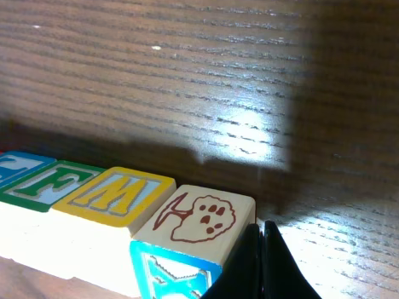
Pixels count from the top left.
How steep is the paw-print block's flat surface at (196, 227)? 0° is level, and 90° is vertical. 82 degrees
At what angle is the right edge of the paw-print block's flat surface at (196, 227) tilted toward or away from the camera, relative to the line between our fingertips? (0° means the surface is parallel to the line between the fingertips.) 0 degrees
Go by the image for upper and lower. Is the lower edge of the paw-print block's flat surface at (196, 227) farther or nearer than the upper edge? nearer
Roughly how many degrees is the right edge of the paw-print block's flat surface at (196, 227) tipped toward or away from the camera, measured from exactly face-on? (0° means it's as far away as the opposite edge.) toward by 9 degrees
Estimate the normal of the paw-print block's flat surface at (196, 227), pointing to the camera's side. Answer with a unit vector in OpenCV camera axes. (-0.09, -0.85, -0.52)
